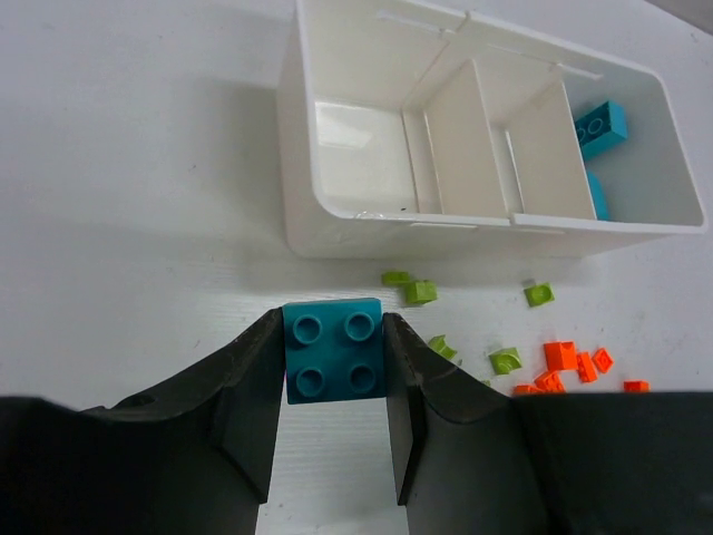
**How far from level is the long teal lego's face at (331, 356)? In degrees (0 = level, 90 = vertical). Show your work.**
Normal (right, down, forward): (0.07, -0.02, -1.00)
Up: (0.40, -0.27, -0.88)
Result: 25°

